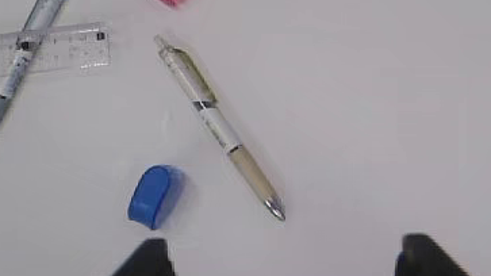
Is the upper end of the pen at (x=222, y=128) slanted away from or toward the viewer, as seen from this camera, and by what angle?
away from the viewer by 14 deg
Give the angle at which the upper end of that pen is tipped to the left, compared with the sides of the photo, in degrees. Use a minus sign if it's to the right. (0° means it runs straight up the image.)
33
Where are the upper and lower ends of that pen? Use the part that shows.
(x=160, y=34) and (x=282, y=221)
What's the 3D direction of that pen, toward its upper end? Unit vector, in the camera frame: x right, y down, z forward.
[-0.54, -0.82, 0.21]
